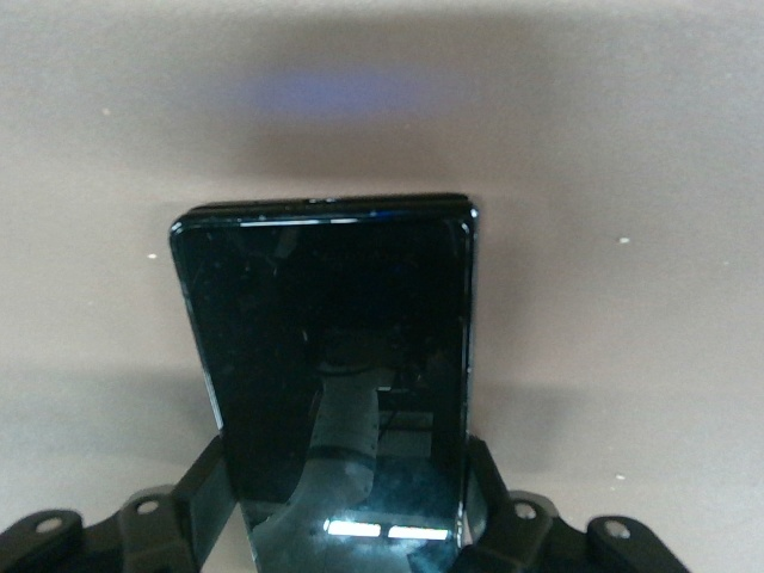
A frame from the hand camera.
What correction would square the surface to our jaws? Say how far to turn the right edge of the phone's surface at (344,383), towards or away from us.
Turn it away from us by 3°
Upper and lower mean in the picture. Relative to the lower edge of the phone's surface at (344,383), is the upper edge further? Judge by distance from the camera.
No
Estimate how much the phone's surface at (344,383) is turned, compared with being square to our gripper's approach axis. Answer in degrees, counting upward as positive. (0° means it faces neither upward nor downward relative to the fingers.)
-16
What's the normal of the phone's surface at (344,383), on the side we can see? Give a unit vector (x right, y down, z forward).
x=-0.05, y=0.39, z=-0.92
